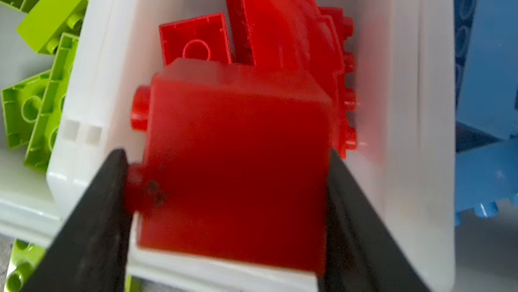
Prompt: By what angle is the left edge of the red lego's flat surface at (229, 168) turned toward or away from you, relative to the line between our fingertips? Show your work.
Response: Normal (right, down, forward): (0.02, 0.30, -0.95)
Line between the fingertips: (1.00, -0.03, 0.09)
Result: away by 4 degrees

